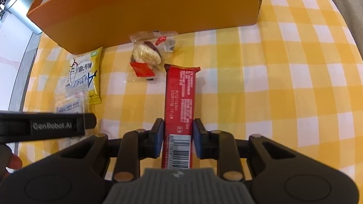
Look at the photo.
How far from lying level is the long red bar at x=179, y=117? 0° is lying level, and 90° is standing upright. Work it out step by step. Ends: upper x=183, y=65; lower x=176, y=168
Axis, lower to upper (right, down, forward): [0.06, -0.98, 0.19]
Up: [-0.22, -0.29, -0.93]
Result: 5°
